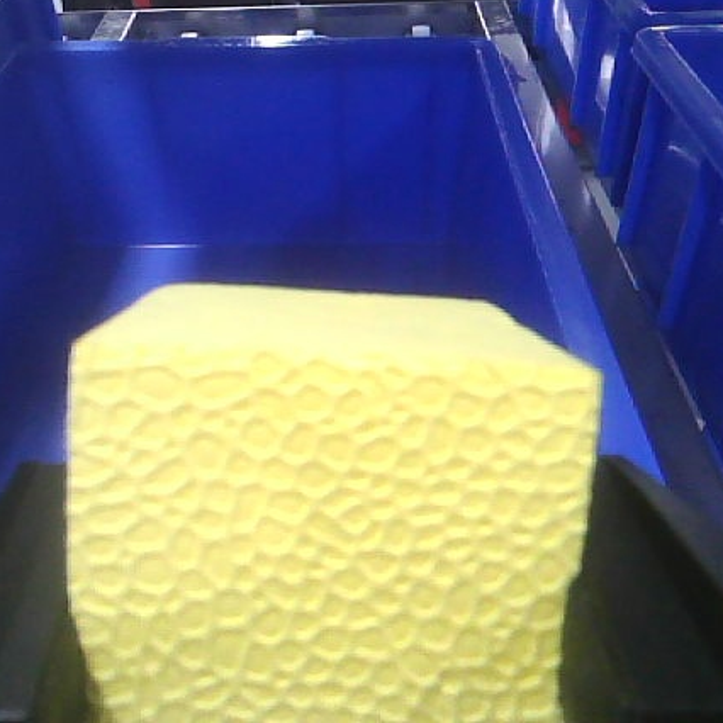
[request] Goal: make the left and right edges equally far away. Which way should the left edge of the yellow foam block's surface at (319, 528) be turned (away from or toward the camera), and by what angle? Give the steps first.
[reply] Normal (right, down, forward): [0.11, 0.30, -0.95]
Result: Turn it away from the camera by 4°
